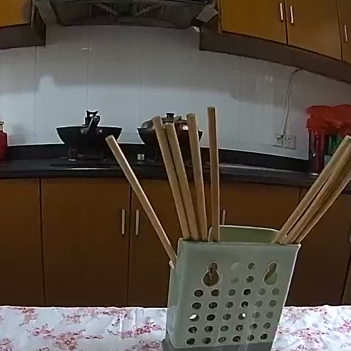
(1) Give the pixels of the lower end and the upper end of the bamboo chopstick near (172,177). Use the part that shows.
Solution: (187,239) and (155,116)
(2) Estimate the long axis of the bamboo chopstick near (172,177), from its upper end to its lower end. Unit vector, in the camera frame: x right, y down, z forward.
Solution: x=0.21, y=0.88, z=0.43
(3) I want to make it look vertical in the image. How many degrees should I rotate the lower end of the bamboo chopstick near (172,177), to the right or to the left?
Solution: Turn it 14° left
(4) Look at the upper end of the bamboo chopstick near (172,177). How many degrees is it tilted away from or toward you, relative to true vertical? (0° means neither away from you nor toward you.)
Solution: 23° toward
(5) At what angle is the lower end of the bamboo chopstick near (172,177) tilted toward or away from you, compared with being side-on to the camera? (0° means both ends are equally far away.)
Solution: 27° away
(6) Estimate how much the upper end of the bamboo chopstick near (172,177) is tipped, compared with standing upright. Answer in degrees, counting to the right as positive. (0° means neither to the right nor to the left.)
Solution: -17
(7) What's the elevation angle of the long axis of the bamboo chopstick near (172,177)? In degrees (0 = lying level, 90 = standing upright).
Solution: 63°
